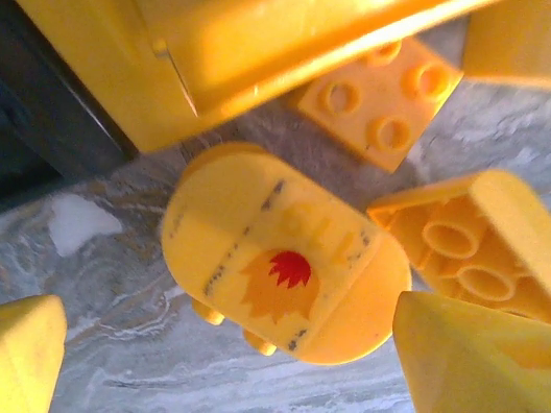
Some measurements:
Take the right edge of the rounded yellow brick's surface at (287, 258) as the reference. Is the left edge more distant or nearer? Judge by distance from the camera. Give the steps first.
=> Normal (right, down, forward): x=0.16, y=0.24, z=-0.96
Result: nearer
